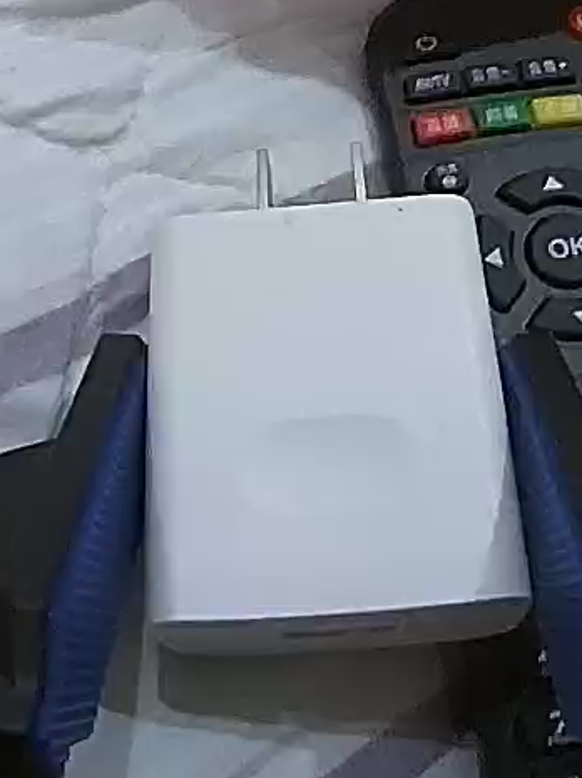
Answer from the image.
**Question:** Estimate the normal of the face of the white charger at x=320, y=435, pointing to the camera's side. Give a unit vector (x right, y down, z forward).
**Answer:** (-0.06, -0.39, -0.92)

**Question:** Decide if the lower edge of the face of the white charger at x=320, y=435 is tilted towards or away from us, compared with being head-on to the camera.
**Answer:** towards

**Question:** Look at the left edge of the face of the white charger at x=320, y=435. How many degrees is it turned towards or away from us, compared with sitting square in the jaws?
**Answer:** 3° away

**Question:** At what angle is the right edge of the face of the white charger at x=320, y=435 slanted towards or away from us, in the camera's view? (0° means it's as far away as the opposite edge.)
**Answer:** 2° towards

